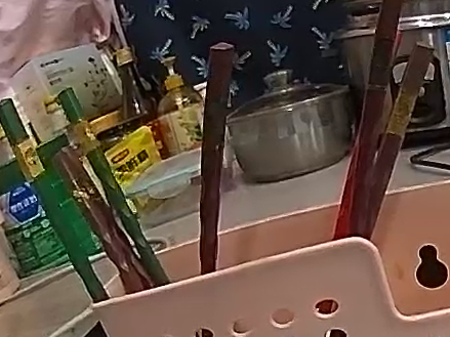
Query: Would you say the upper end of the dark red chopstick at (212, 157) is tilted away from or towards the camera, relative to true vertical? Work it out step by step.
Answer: Ends: upper (222, 43); lower (209, 272)
Axis, lower to upper (right, down, forward): x=0.01, y=-0.93, z=-0.38
Up: x=-0.31, y=-0.94, z=-0.15
Result: Towards the camera.
